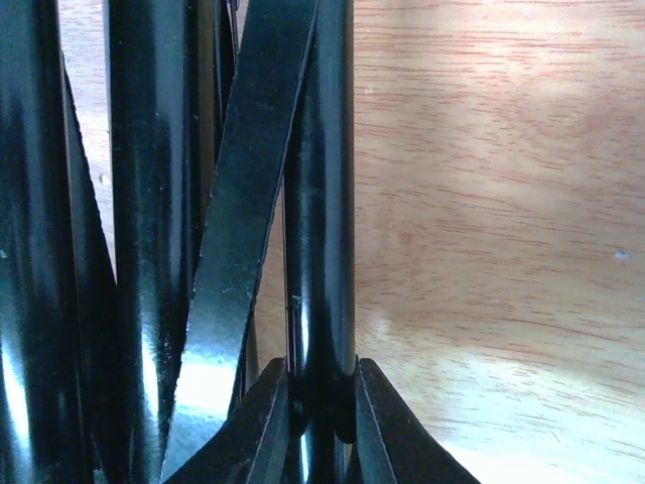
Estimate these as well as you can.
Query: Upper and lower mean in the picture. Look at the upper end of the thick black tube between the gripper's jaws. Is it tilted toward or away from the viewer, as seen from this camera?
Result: Toward.
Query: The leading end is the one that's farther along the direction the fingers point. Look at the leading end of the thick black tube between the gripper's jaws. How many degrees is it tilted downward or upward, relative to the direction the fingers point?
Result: 73 degrees up.
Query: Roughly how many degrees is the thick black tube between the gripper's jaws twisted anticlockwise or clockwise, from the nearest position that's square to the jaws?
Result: 1 degree clockwise.
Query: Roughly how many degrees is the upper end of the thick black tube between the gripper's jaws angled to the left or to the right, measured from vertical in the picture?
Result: 1 degree right.
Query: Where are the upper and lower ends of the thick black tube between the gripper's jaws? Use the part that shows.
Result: (325, 0) and (319, 482)
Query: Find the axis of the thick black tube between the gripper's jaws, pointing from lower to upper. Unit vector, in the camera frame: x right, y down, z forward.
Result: [0.01, -0.99, -0.15]
